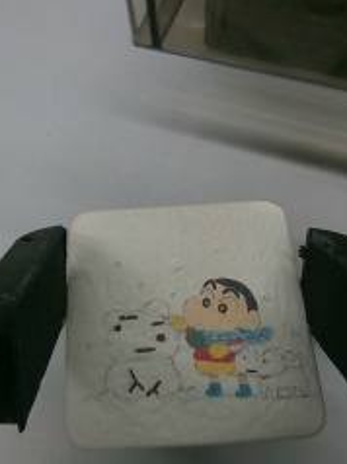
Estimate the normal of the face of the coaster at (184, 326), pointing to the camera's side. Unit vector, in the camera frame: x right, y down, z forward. (0.00, -0.41, -0.91)
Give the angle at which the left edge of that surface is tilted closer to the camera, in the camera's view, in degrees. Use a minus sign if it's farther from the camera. 1
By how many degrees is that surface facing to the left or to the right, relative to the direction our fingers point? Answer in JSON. {"direction": "left", "degrees": 5}
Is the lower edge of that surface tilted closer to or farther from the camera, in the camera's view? closer
